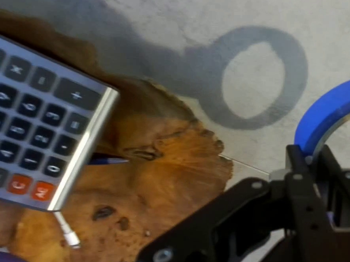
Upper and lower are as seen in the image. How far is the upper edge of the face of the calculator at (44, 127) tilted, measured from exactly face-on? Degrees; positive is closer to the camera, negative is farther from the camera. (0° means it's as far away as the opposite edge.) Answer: 15
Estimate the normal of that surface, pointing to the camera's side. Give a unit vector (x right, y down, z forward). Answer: (0.14, 0.26, -0.95)
